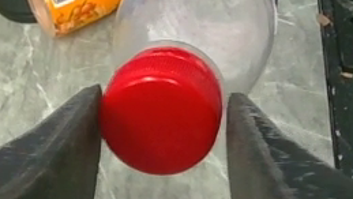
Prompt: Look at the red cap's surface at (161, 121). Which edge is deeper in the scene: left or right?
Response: Left.

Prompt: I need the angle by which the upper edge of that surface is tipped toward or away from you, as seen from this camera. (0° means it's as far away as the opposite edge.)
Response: 32° toward.

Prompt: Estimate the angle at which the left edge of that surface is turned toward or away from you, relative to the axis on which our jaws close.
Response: 4° away.

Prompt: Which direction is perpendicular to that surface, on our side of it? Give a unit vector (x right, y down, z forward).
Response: [-0.10, 0.49, -0.87]

